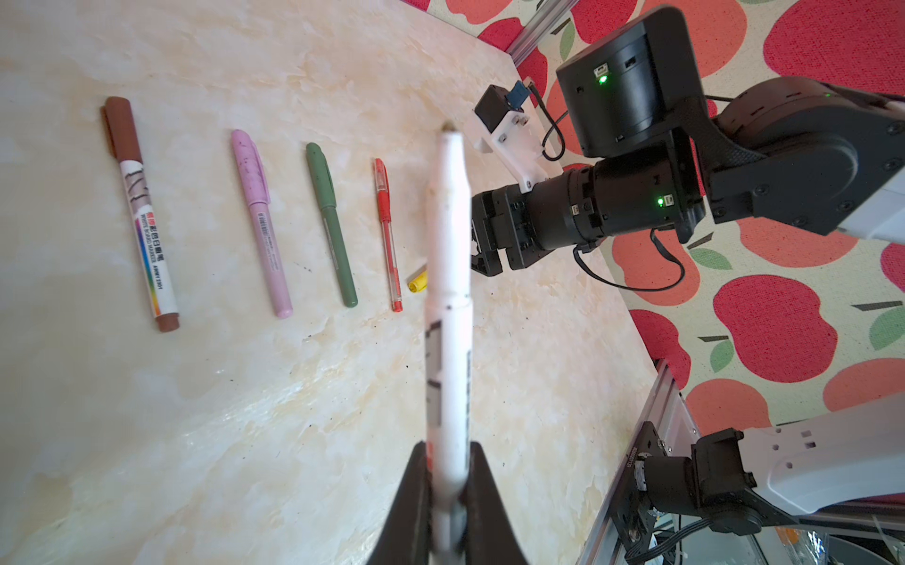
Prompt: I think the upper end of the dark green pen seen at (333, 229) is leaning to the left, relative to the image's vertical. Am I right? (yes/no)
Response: Yes.

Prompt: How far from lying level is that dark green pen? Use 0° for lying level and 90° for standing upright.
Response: 2 degrees.

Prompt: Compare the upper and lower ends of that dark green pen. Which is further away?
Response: Upper.

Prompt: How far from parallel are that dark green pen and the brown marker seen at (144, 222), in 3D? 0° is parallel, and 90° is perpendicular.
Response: 5 degrees.

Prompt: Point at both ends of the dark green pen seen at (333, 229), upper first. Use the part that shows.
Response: (312, 142) and (351, 307)

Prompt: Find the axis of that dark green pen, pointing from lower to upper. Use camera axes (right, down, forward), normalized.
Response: [-0.30, -0.94, 0.14]

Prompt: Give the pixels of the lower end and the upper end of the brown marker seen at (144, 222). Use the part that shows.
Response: (171, 330) and (113, 96)

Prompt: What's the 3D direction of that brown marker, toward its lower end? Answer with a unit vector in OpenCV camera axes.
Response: [0.38, 0.92, -0.12]

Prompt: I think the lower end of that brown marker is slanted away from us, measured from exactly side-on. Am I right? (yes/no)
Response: No.

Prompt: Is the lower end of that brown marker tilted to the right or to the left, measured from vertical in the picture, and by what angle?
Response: Right by 14 degrees.

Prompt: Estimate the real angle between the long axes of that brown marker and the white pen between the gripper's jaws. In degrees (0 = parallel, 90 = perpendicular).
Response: 32 degrees.

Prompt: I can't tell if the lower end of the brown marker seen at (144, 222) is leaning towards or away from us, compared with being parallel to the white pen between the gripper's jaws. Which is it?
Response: Towards.

